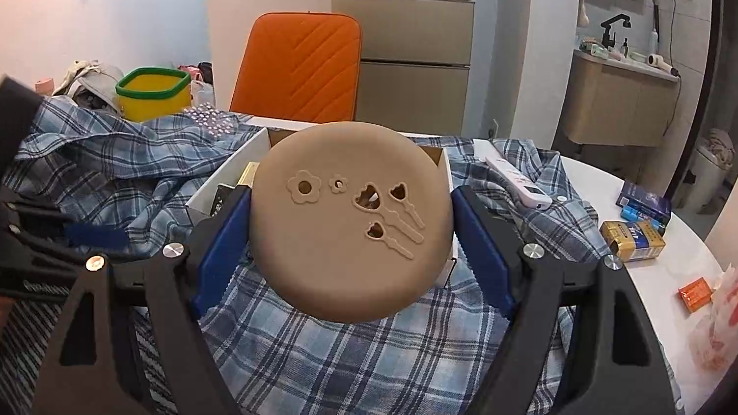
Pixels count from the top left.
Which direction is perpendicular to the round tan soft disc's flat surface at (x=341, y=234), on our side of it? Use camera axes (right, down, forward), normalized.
[0.05, -0.17, -0.98]

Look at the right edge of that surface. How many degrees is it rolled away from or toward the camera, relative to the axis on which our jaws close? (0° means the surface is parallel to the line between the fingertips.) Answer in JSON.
{"direction": "none", "degrees": 0}

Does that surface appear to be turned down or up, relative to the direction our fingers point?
Up

